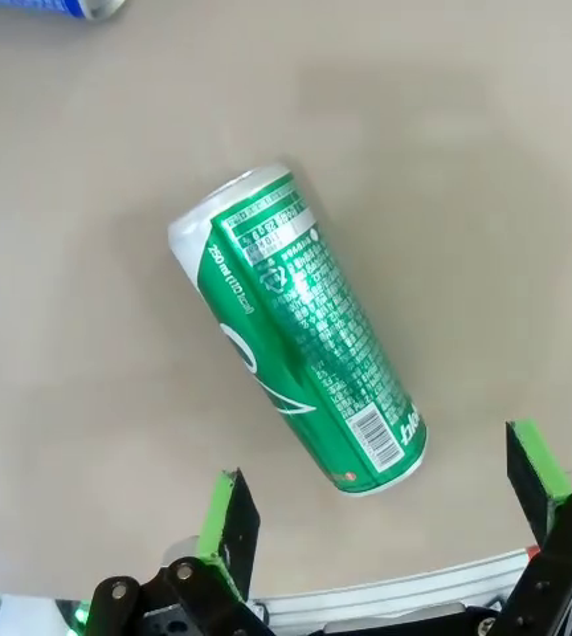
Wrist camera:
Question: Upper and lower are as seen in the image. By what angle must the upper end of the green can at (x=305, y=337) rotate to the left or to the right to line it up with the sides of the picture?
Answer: turn it to the right by 31 degrees

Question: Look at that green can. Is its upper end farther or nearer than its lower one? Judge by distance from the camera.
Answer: nearer

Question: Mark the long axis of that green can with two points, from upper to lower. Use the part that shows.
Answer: (x=217, y=189) and (x=396, y=483)

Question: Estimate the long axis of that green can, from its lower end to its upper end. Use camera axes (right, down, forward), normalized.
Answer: (-0.50, -0.83, -0.25)

